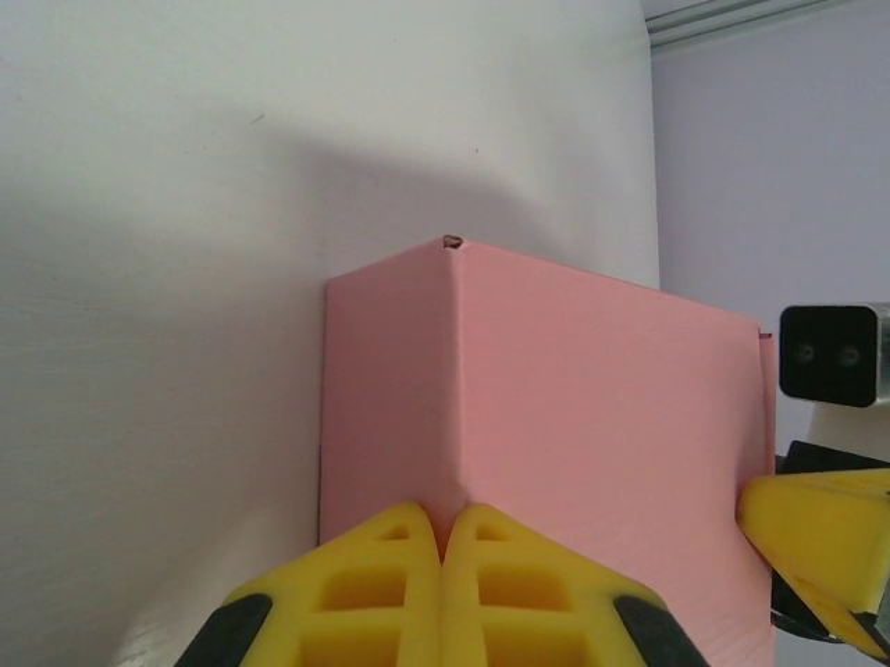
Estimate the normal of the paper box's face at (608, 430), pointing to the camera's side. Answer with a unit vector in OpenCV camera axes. [0.68, -0.07, -0.73]
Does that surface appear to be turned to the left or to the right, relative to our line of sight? Right.
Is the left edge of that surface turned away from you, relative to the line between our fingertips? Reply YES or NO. NO
